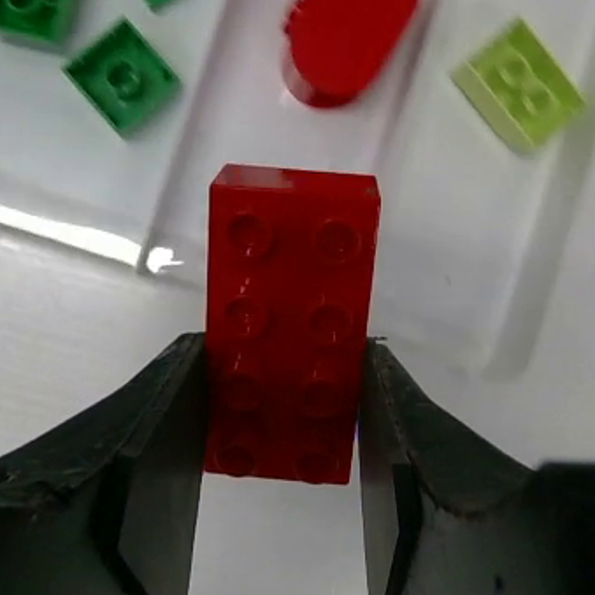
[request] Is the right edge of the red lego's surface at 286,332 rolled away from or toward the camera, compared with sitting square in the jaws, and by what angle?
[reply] Away by 2°
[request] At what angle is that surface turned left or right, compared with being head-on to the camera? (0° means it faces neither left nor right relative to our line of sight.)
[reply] 0°
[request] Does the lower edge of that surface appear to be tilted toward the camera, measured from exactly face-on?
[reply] No
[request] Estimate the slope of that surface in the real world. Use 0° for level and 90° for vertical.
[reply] 18°
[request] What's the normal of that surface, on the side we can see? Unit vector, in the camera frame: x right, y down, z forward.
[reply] (0.01, 0.36, -0.93)
